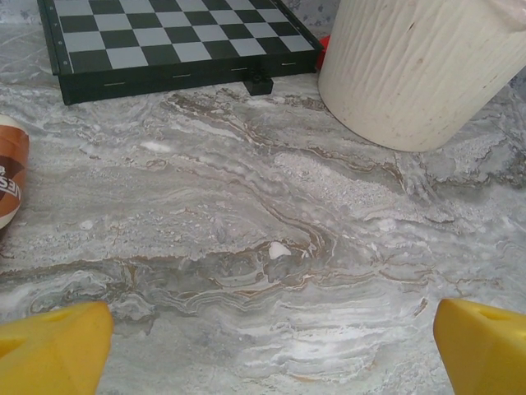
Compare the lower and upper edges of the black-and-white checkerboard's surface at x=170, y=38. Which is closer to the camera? lower
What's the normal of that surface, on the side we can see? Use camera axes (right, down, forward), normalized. (0.18, -0.57, -0.80)
